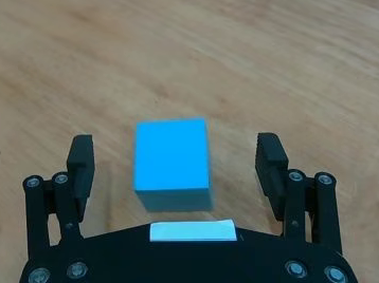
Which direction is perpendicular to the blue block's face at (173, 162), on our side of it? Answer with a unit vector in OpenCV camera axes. x=-0.10, y=-0.40, z=-0.91
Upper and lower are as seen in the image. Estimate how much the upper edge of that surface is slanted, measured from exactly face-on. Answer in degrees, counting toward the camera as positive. -21
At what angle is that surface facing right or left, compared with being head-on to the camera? left by 8 degrees
